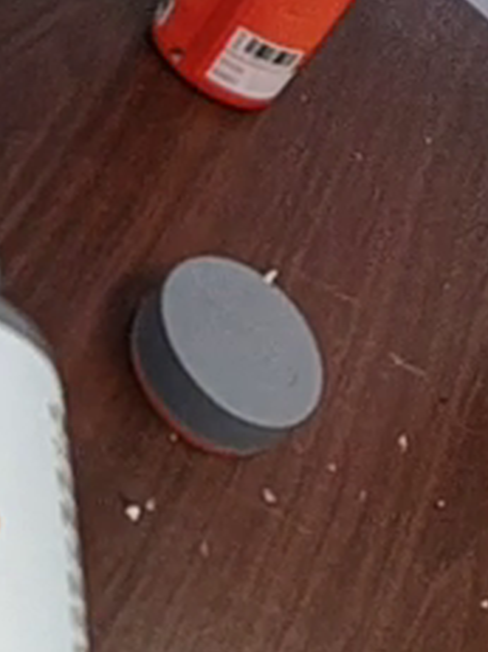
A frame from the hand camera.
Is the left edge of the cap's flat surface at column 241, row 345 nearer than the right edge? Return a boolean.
true
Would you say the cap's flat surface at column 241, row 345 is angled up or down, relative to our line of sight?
up
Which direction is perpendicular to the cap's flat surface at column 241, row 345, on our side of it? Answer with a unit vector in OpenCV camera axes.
[0.54, -0.52, -0.66]
